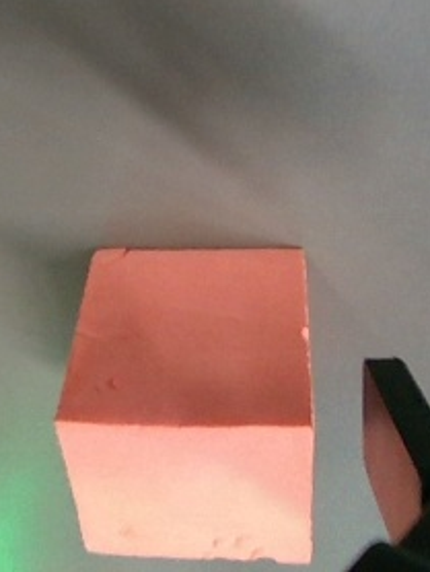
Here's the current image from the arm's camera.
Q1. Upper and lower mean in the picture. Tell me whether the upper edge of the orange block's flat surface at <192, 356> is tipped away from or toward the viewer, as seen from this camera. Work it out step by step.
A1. Normal (right, down, forward): [-0.08, -0.67, -0.74]
Result: Away.

